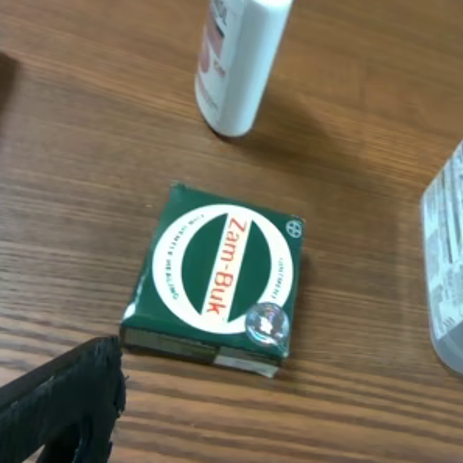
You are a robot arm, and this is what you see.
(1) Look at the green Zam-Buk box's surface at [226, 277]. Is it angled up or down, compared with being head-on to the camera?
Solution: up
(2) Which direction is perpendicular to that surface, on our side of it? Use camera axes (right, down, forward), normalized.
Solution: x=0.16, y=-0.47, z=-0.87
